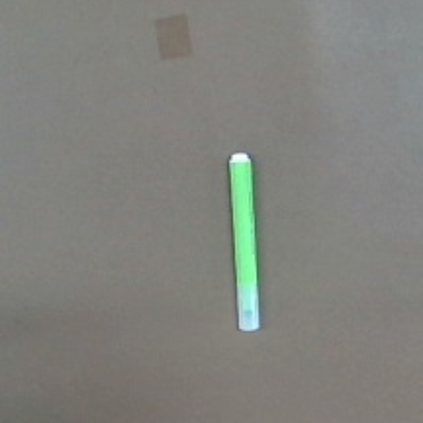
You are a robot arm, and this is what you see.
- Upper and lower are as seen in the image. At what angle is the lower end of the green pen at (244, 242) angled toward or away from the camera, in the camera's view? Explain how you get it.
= Ends: lower (249, 330); upper (240, 153)
Axis, upper to lower (right, down, forward): x=0.06, y=1.00, z=0.05
Result: 6° away from the camera
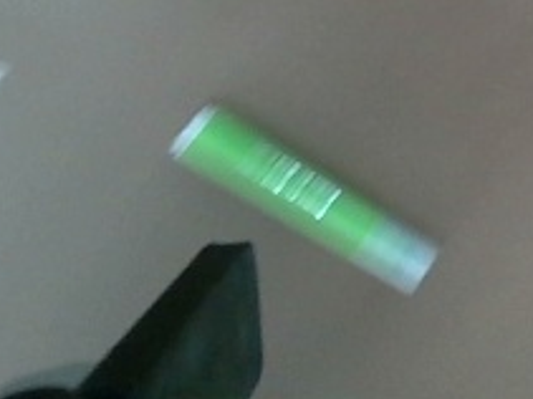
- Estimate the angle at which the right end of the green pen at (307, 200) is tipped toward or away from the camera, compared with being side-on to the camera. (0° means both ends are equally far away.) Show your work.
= Ends: right (426, 277); left (187, 121)
Axis, left to right (right, down, forward): x=0.82, y=0.56, z=0.14
Result: 10° away from the camera
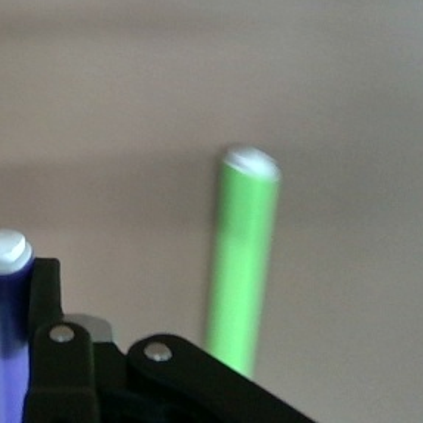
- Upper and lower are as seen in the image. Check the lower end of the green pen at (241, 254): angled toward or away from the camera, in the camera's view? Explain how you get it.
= Ends: lower (225, 370); upper (255, 148)
Axis, upper to lower (right, down, forward): x=-0.12, y=0.88, z=0.47
Result: Away from the camera
